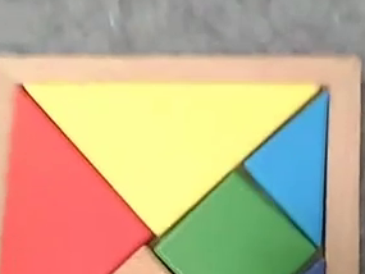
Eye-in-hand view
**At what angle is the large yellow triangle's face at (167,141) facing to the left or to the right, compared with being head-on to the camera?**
14 degrees left

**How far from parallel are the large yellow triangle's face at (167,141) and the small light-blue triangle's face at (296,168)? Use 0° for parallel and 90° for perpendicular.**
3 degrees

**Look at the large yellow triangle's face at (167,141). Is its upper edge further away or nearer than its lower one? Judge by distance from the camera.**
further away

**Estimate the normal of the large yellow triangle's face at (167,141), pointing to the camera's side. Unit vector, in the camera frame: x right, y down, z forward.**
(-0.21, -0.27, -0.94)

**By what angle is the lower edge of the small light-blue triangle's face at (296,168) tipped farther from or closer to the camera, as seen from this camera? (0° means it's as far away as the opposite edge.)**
11 degrees closer

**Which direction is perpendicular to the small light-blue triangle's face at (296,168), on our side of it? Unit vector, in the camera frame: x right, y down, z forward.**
(-0.17, -0.24, -0.95)

